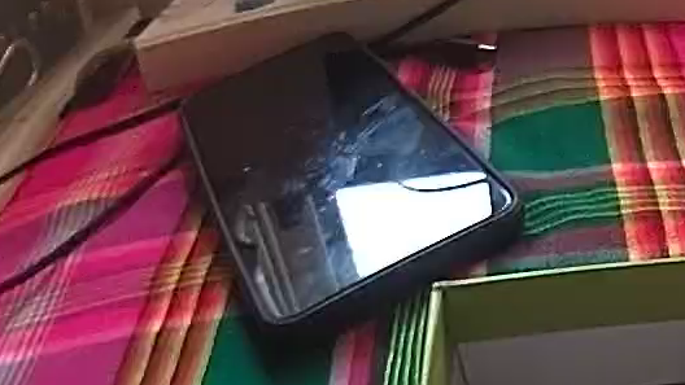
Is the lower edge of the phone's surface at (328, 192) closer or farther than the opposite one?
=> Closer
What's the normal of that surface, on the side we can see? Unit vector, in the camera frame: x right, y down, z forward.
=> (-0.26, -0.80, -0.54)
